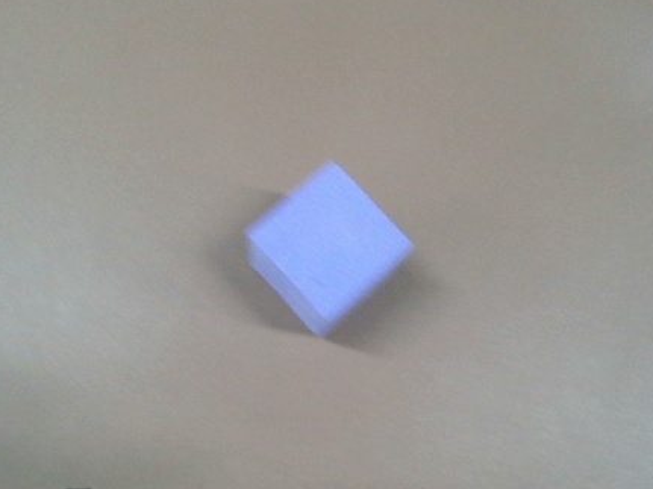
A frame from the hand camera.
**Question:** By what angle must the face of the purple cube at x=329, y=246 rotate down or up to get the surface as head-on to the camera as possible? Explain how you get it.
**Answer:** Normal (right, down, forward): x=0.08, y=-0.26, z=-0.96
Result: turn it down by 15 deg

